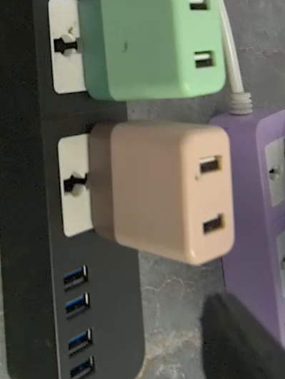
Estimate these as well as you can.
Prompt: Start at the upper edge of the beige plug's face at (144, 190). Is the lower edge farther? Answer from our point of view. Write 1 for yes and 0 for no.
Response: 1

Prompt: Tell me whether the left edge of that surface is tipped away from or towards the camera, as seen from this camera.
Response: away from the camera

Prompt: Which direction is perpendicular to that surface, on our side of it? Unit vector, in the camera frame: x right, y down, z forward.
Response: (-0.62, 0.16, -0.77)

